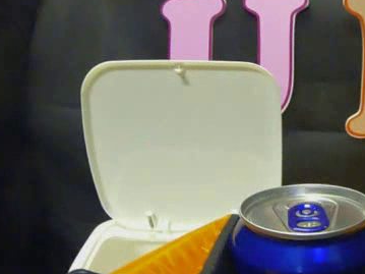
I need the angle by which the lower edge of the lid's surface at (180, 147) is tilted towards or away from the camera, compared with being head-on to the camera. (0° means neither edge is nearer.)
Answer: Away by 18 degrees
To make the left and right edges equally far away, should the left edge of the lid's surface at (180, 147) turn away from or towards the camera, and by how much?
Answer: Turn it towards the camera by 3 degrees
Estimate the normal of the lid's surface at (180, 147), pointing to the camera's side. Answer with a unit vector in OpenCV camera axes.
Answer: x=-0.05, y=0.27, z=-0.96
